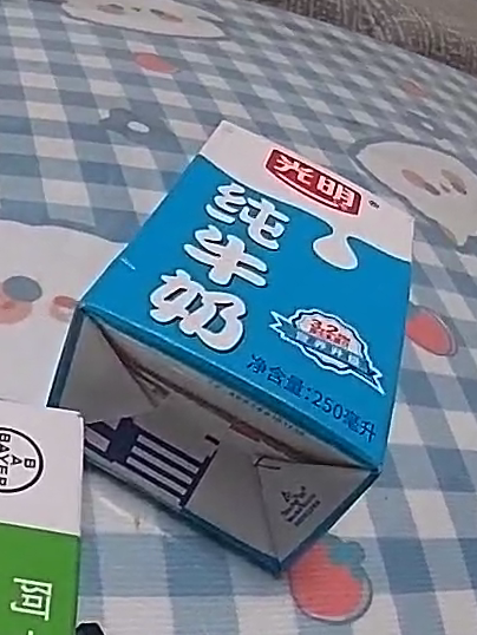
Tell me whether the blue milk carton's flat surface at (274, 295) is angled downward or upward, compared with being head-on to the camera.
up

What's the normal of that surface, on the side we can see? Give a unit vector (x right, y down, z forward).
(0.34, -0.74, -0.57)

